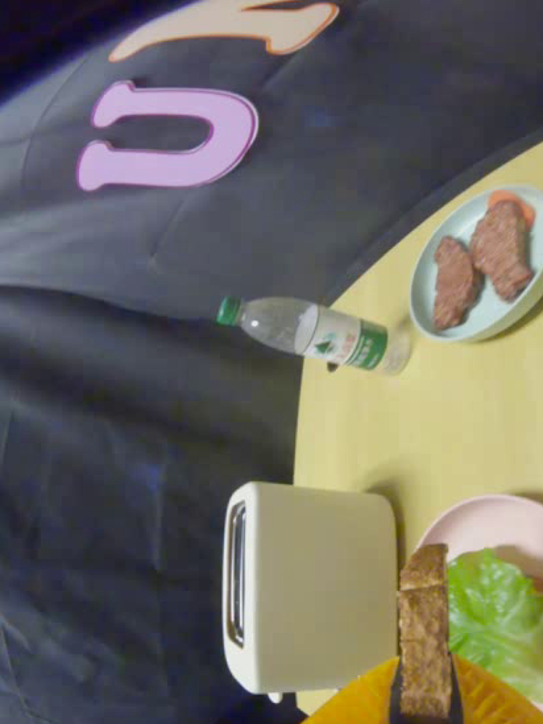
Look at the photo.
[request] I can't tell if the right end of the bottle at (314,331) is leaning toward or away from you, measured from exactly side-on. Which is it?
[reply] Away from me
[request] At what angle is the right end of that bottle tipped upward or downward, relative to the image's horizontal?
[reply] 15 degrees downward
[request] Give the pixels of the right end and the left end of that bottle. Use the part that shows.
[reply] (407,359) and (219,308)
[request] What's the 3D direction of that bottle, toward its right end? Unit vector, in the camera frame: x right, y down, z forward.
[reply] (0.95, 0.27, 0.15)
